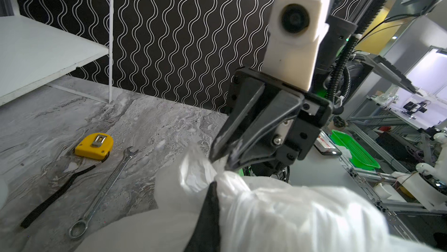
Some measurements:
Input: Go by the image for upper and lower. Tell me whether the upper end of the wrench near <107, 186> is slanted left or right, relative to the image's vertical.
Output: right
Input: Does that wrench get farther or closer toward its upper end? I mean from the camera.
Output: farther
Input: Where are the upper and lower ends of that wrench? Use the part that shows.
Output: <133, 147> and <71, 238>
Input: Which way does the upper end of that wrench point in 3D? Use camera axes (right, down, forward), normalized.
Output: (0.04, -0.61, 0.79)
